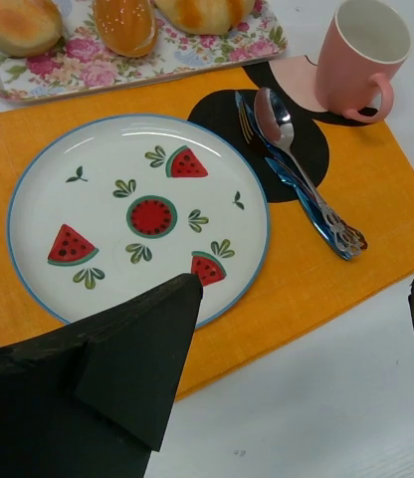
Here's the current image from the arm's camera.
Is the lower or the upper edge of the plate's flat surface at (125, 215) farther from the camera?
the upper edge
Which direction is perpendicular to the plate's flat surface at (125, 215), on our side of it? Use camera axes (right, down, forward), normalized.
(0.06, -0.32, -0.95)
